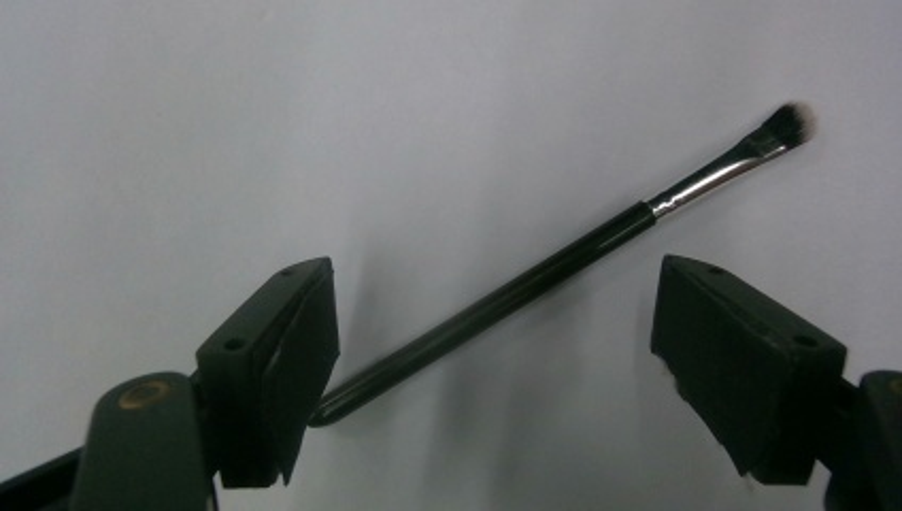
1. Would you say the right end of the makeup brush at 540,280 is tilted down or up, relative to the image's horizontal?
Up
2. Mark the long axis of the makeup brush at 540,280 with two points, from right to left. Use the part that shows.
812,113 and 308,421
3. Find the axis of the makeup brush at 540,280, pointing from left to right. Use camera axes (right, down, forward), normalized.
[0.86, -0.51, 0.06]
